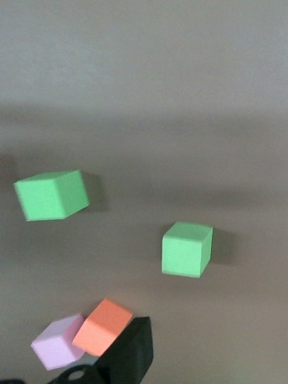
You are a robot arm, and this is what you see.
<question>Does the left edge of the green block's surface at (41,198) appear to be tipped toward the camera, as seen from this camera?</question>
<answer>No.</answer>
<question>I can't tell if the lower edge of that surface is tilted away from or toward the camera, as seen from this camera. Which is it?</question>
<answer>Away from the camera.</answer>
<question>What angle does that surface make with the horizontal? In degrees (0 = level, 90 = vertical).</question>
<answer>3 deg.</answer>
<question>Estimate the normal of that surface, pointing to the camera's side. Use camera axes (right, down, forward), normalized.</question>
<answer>x=-0.39, y=0.27, z=-0.88</answer>
